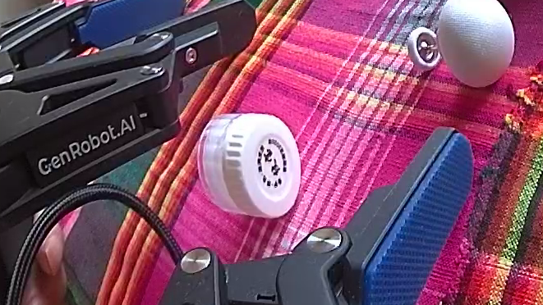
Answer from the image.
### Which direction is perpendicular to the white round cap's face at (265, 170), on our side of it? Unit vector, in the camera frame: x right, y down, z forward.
[0.69, 0.06, -0.72]

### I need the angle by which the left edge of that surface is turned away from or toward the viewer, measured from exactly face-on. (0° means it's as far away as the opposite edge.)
toward by 43 degrees

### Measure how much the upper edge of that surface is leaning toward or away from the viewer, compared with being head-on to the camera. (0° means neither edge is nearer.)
toward by 6 degrees

